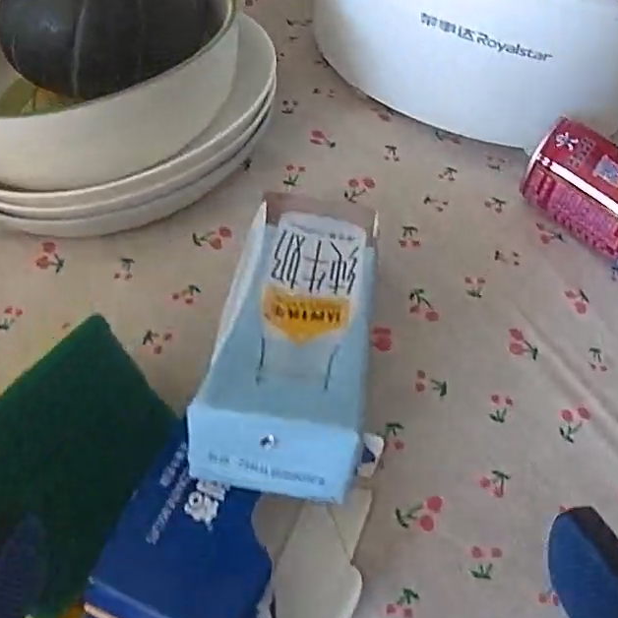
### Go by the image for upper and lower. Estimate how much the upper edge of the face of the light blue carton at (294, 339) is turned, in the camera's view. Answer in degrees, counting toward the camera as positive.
-47

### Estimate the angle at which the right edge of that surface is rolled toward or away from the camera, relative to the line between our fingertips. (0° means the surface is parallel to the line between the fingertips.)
5 degrees away

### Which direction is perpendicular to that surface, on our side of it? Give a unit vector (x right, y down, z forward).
x=0.11, y=-0.76, z=-0.64

